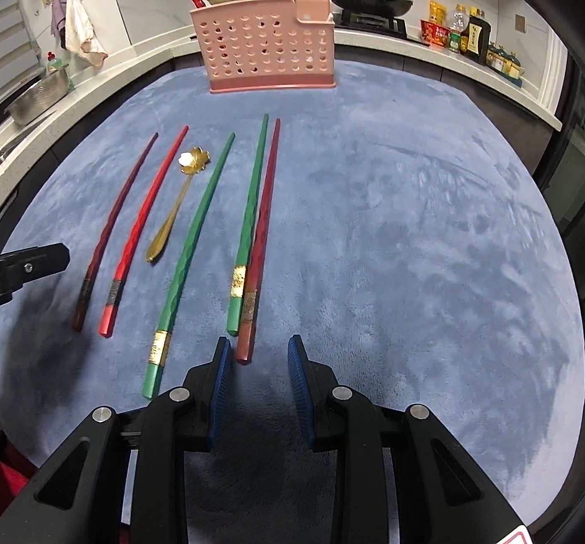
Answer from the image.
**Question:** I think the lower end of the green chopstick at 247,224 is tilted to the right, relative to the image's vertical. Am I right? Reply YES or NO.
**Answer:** NO

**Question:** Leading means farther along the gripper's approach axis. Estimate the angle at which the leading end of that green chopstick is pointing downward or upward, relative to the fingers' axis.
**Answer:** 46 degrees upward

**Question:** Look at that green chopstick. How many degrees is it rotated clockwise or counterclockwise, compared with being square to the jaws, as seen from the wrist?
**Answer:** 7 degrees clockwise

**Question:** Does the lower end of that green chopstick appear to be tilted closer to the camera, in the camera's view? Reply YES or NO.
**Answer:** YES

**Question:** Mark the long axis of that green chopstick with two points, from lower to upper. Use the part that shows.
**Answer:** 231,335 and 266,114

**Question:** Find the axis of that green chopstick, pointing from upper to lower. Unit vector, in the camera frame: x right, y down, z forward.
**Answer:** (-0.03, 0.85, -0.52)

